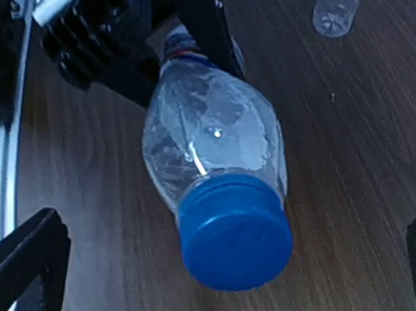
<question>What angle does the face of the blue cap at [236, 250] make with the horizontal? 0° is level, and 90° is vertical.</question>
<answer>53 degrees</answer>
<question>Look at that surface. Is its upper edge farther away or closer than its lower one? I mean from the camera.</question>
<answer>closer</answer>
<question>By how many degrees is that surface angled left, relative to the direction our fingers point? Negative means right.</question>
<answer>-7</answer>
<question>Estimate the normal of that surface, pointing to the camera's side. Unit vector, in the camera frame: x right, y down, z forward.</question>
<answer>x=0.05, y=0.43, z=-0.90</answer>
